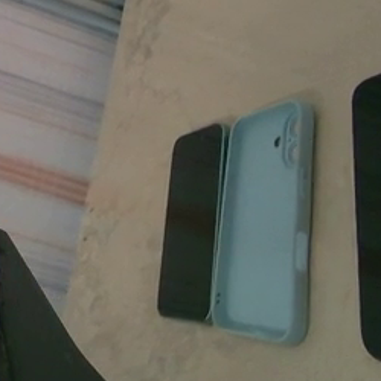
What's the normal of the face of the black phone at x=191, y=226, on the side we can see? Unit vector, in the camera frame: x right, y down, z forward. [-0.82, -0.23, -0.52]
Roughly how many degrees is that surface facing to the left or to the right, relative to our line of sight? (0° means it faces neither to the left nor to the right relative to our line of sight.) To the left by 57 degrees
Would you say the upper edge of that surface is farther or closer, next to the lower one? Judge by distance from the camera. Farther
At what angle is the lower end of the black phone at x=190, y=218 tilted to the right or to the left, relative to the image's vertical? To the left by 4 degrees
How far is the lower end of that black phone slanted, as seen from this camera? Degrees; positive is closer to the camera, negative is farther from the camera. 13
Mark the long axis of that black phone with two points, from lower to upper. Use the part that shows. x=182, y=320 and x=198, y=122
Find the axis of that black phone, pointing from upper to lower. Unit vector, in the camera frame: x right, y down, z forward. [-0.11, 0.96, -0.26]
